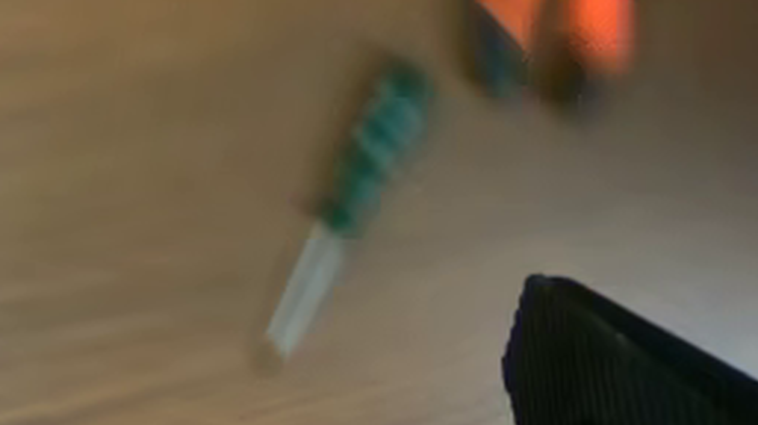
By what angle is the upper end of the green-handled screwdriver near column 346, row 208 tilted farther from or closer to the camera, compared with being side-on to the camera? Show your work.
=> Ends: upper column 415, row 66; lower column 274, row 354
Axis, lower to upper (right, down, forward): (0.45, -0.89, 0.04)
Result: farther by 2 degrees
